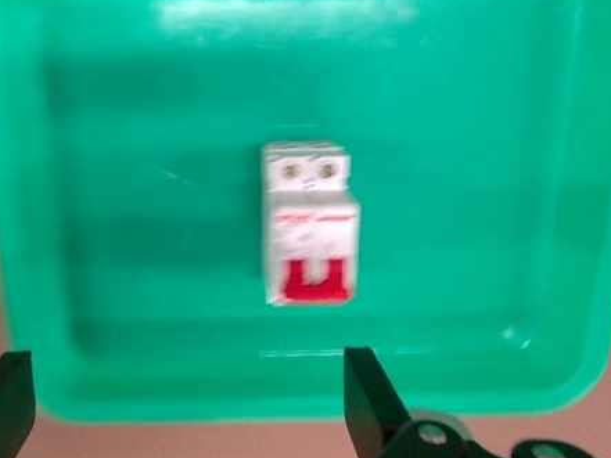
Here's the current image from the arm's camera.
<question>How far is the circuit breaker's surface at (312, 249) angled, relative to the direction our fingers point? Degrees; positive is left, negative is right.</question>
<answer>6</answer>
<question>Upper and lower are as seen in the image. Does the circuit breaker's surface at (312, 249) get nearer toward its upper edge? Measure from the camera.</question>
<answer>yes</answer>
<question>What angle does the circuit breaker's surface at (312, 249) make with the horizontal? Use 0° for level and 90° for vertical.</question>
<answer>8°</answer>
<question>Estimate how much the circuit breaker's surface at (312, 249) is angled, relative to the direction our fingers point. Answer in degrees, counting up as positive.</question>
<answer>-2</answer>
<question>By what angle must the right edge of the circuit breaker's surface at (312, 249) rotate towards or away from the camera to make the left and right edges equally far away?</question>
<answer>turn it 4° towards the camera</answer>
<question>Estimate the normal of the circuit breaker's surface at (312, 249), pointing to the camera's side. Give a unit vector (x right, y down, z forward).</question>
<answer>[0.06, 0.26, -0.96]</answer>
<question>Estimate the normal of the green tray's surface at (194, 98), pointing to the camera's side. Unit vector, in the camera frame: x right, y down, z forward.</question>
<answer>[0.14, 0.37, -0.92]</answer>
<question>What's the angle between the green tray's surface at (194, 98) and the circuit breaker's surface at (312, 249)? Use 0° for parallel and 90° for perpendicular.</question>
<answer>8°</answer>
